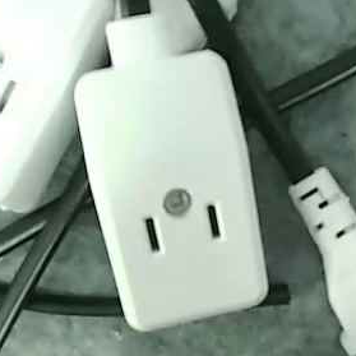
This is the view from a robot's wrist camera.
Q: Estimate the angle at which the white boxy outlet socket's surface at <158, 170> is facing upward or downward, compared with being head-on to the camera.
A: 4 degrees down.
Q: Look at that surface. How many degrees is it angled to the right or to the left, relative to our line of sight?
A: 3 degrees right.
